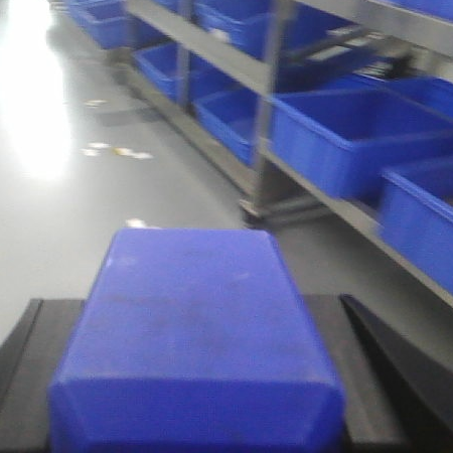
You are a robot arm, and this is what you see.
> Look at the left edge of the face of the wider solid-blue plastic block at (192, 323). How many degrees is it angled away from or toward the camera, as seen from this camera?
toward by 1 degree
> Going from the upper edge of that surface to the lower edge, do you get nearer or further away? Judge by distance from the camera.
nearer
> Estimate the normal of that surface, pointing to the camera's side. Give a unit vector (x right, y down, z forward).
(0.04, -0.89, -0.45)
